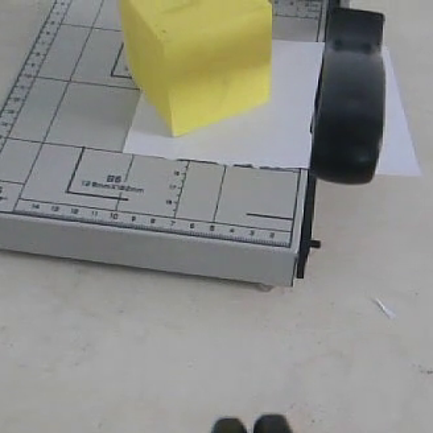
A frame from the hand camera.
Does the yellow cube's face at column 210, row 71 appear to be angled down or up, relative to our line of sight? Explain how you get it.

Normal (right, down, forward): (0.46, 0.69, -0.56)
Result: Down

